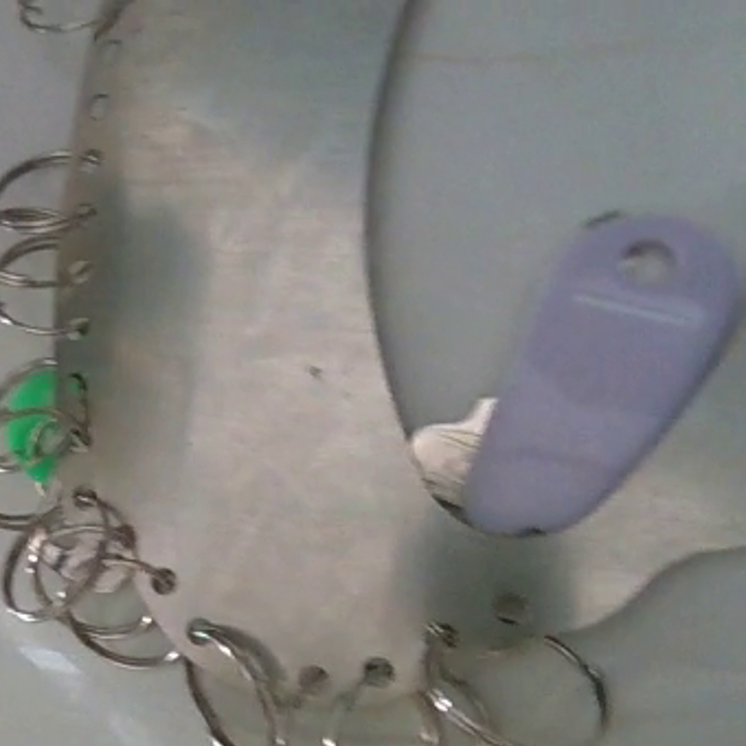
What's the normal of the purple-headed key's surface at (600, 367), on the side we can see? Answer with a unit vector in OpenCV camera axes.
x=-0.15, y=-0.21, z=-0.97
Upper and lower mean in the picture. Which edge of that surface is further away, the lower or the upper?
Upper.
